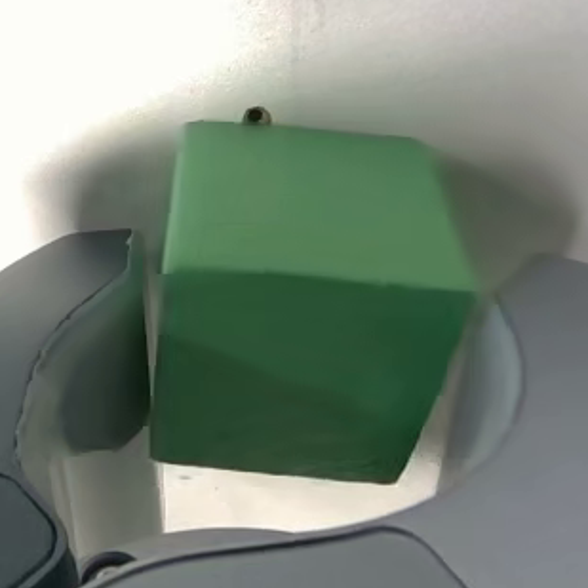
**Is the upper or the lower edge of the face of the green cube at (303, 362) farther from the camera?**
Lower.

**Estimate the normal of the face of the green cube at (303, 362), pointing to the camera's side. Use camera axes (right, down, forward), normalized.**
x=0.06, y=0.56, z=-0.82

